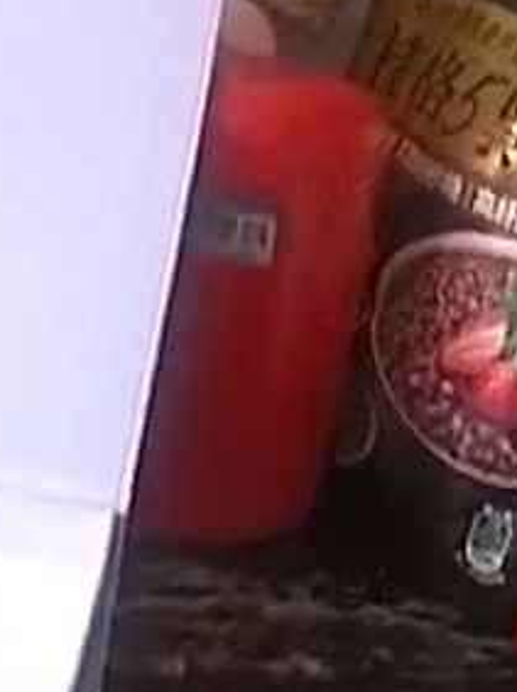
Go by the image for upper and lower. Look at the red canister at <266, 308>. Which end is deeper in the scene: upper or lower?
lower

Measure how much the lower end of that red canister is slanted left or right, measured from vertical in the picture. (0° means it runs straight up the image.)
10° left

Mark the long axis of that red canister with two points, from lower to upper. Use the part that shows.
<219, 551> and <307, 68>

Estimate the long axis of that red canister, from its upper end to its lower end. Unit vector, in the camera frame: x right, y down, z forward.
(-0.19, 0.93, 0.32)

